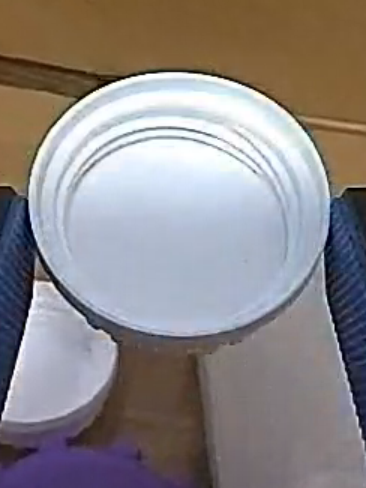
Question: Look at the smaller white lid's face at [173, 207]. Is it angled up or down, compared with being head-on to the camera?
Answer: Up.

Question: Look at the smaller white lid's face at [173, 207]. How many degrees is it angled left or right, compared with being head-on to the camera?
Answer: 1 deg right.

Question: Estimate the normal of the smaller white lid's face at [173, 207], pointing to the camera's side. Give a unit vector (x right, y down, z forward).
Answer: (0.03, -0.38, -0.93)

